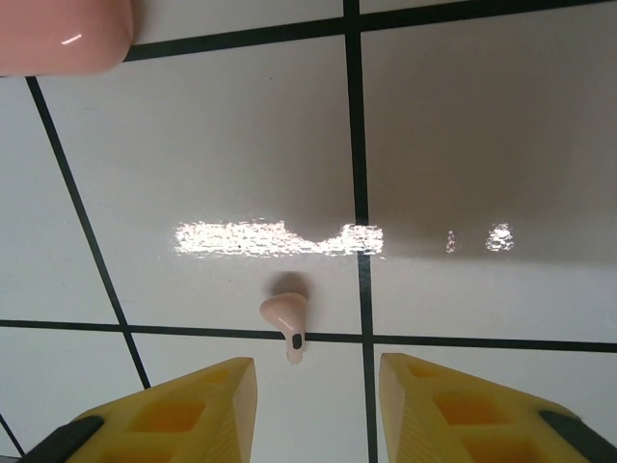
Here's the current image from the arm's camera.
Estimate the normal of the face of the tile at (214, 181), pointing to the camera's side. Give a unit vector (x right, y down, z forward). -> [-0.18, 0.42, -0.89]
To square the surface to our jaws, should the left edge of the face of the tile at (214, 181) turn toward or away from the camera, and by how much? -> turn it toward the camera by 10 degrees
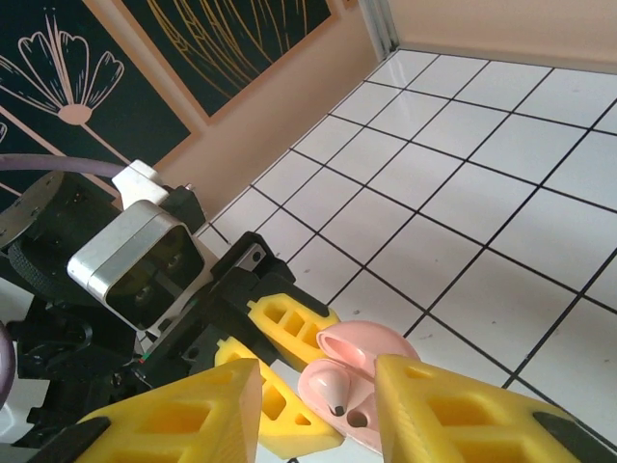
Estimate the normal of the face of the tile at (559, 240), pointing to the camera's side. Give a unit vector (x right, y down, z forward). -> [-0.42, -0.59, -0.69]
